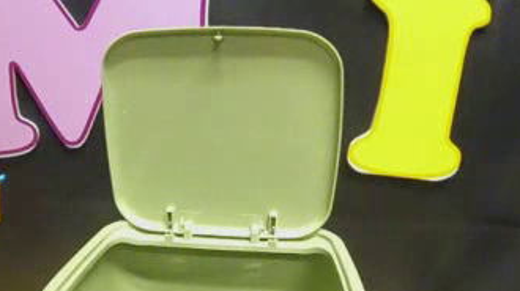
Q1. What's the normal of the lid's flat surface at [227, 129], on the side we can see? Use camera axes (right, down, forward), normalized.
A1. x=-0.02, y=0.24, z=-0.97

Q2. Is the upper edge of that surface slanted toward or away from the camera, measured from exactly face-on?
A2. toward the camera

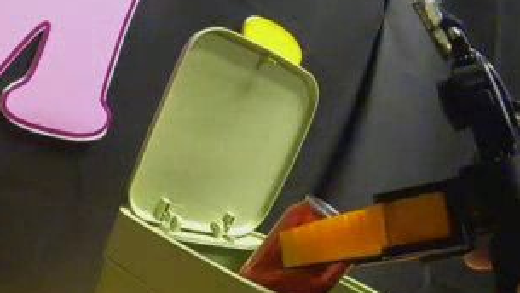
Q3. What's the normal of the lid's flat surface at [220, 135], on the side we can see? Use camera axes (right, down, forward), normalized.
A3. x=0.68, y=0.27, z=-0.68

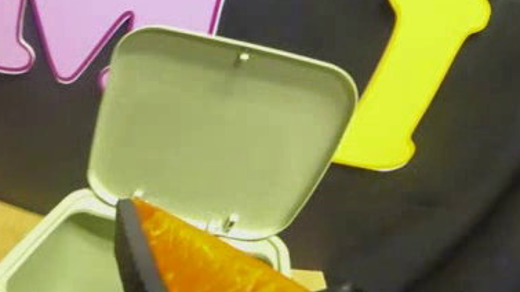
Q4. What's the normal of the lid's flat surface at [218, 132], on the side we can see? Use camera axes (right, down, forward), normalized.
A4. x=-0.03, y=0.46, z=-0.89

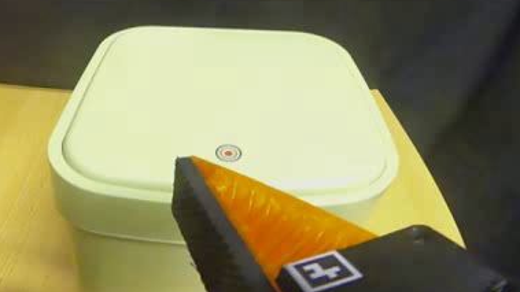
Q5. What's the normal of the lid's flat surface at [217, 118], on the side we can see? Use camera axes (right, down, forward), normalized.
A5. x=0.16, y=-0.70, z=-0.70

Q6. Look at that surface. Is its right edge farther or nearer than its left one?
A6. farther

